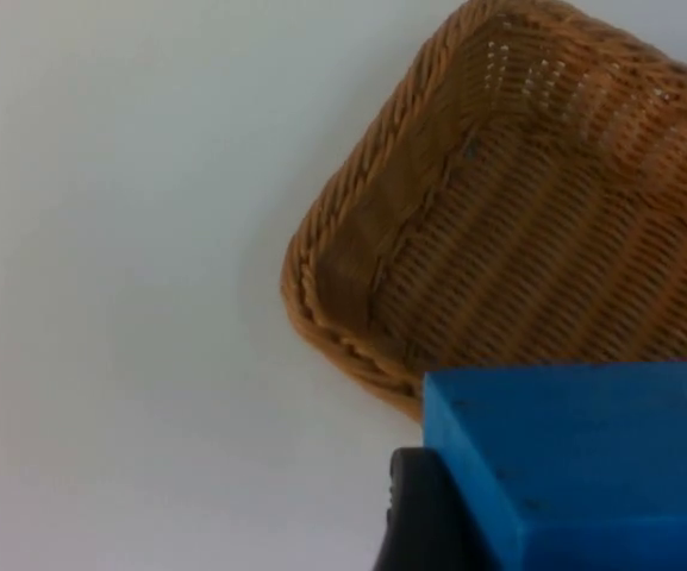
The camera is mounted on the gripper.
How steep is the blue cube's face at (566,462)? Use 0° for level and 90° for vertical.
58 deg
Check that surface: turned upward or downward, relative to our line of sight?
Upward
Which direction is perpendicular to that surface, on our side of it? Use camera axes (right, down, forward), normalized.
[-0.01, -0.97, -0.23]
